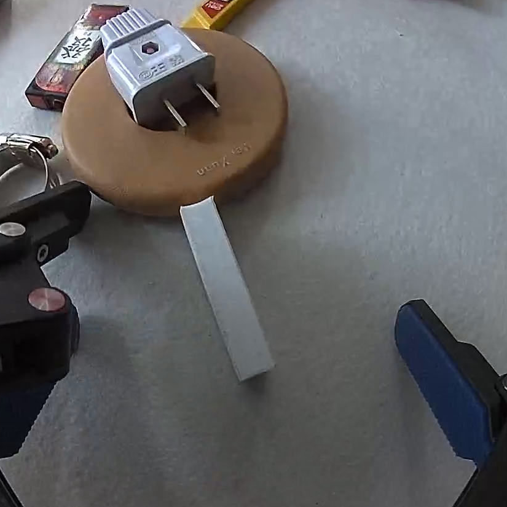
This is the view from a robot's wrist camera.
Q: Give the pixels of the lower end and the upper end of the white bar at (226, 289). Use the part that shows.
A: (257, 375) and (196, 202)
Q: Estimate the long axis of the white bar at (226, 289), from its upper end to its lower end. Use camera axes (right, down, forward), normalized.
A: [0.35, 0.90, -0.26]
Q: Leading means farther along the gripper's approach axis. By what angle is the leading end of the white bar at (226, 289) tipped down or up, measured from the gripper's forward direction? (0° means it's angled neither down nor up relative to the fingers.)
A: up by 49 degrees
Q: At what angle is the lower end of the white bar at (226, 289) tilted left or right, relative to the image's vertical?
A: right by 20 degrees
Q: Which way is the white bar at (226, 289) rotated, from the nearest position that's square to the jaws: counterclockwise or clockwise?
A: counterclockwise
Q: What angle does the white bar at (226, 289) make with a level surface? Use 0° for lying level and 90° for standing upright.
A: 1 degree
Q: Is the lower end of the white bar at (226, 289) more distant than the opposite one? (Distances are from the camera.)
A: no
